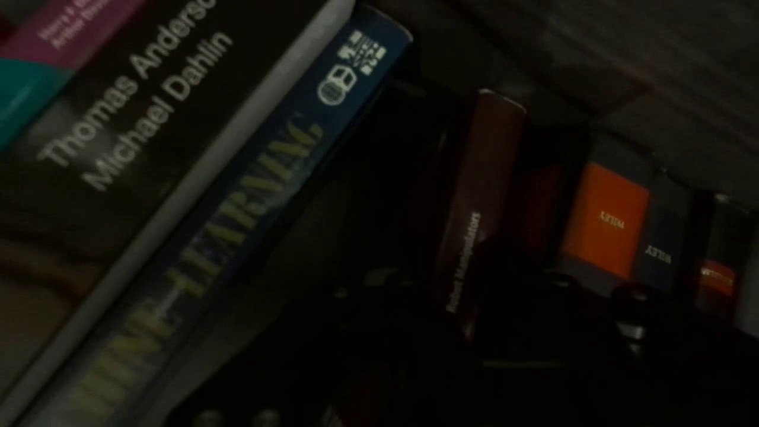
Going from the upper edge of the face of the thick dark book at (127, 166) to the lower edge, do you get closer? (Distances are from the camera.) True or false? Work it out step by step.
Normal (right, down, forward): (0.24, -0.11, -0.97)
Result: True
